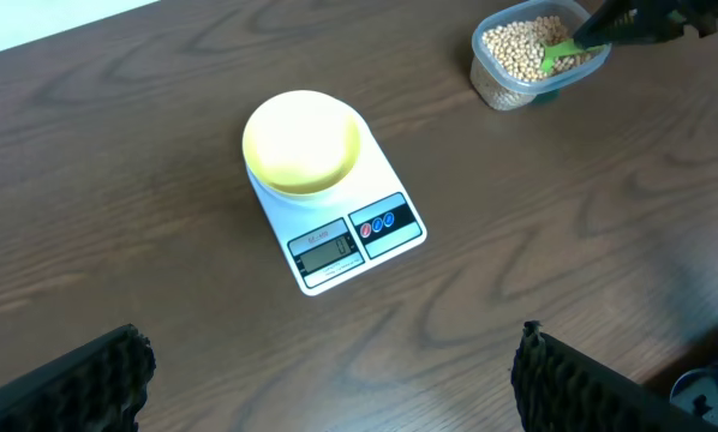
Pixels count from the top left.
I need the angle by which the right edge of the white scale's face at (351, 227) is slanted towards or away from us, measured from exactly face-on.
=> Away by 8°.
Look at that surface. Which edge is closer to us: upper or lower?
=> Lower.
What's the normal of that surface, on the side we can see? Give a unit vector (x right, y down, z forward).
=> x=0.15, y=-0.27, z=-0.95
